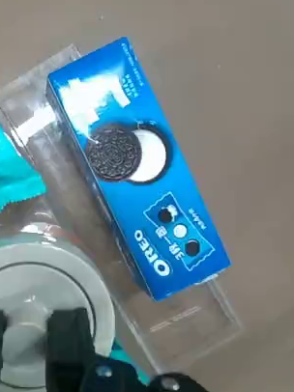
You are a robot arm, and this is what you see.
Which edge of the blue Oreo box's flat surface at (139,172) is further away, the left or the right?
Right.
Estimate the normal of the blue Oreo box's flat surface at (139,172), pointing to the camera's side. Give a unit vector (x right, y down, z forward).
x=0.26, y=0.04, z=-0.97
